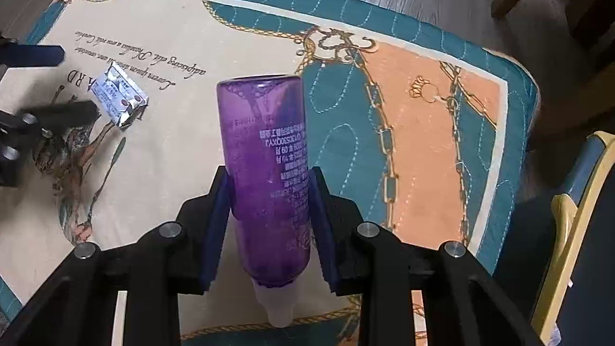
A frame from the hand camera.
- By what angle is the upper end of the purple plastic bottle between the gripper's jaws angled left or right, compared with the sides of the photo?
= Left by 5 degrees
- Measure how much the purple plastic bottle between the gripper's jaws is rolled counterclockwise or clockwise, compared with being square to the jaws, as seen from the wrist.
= Counterclockwise by 5 degrees
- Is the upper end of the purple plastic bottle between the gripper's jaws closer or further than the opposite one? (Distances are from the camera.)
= Closer
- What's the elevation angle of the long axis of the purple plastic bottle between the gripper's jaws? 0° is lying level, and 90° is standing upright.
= 31 degrees
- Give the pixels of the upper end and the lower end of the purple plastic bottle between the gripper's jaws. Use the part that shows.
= <260, 75> and <279, 287>
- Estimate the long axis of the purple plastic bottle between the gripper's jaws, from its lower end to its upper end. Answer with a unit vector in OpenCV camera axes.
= x=-0.05, y=-0.93, z=-0.36
